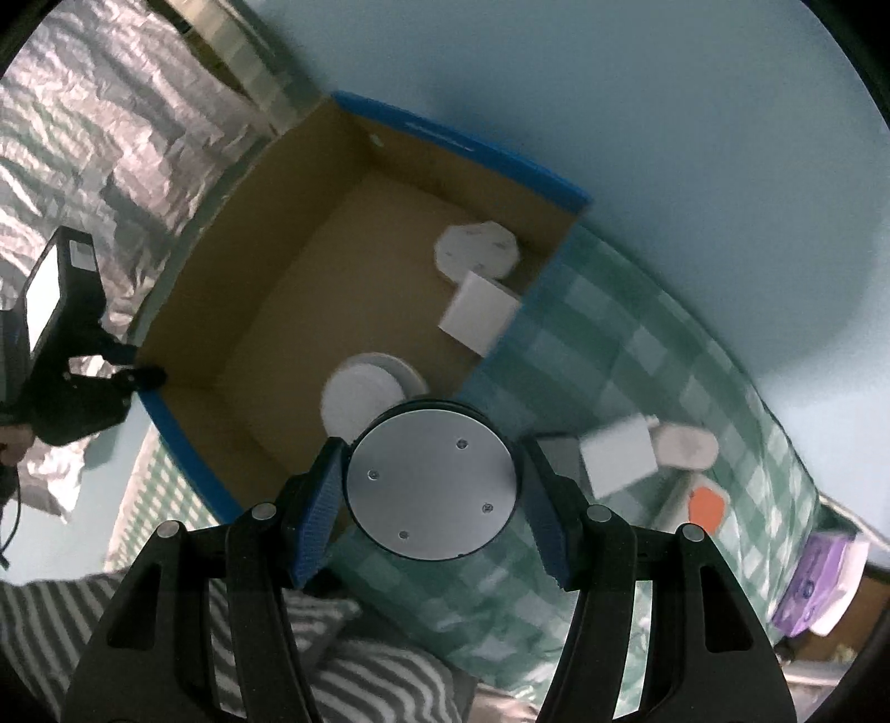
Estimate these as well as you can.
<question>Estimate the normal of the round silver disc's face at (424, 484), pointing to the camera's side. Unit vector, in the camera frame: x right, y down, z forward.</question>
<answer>[0.00, -0.02, -1.00]</answer>
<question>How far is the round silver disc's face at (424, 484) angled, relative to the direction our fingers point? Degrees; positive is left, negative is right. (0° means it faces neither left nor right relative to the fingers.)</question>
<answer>2</answer>
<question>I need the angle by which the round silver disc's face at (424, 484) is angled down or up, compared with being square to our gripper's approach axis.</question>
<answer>up by 16 deg</answer>
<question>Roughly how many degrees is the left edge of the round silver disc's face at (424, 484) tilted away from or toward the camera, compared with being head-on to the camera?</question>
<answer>away by 4 deg</answer>
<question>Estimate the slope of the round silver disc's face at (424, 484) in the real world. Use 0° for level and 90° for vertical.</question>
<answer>10 deg</answer>
